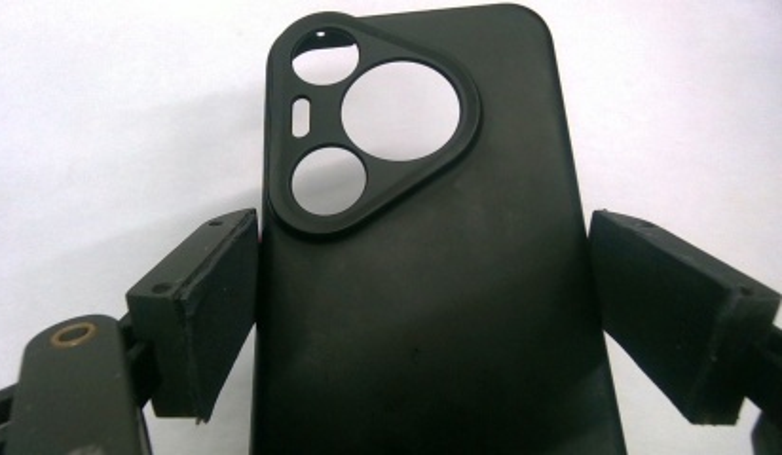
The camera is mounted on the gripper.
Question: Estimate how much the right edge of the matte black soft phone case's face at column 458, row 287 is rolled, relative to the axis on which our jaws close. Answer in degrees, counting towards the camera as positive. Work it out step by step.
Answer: Normal (right, down, forward): x=-0.01, y=-0.23, z=-0.97
Line between the fingertips: x=1.00, y=0.01, z=0.03
Result: 2

